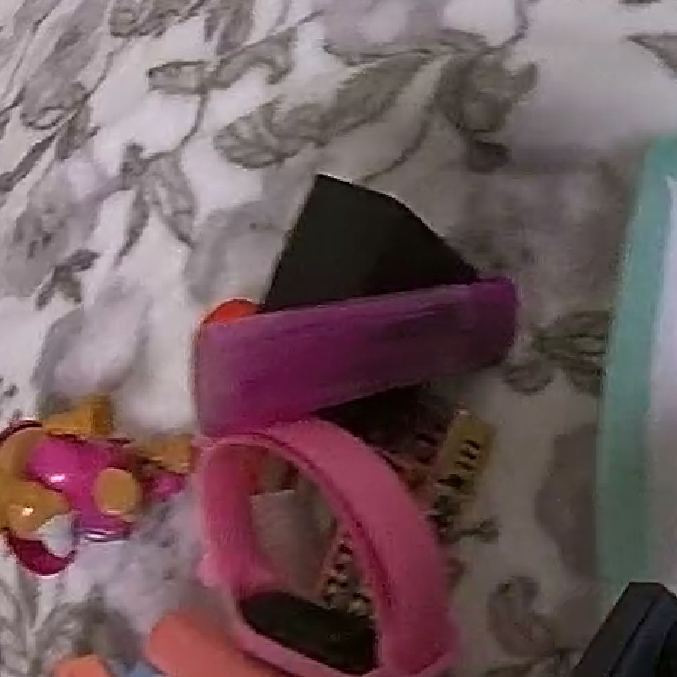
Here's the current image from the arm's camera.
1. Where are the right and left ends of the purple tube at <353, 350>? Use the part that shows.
<520, 315> and <190, 387>
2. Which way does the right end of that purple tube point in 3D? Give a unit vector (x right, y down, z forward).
(0.83, -0.15, 0.53)
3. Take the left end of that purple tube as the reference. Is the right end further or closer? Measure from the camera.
Further.
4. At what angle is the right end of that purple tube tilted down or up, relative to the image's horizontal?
Up by 12°.
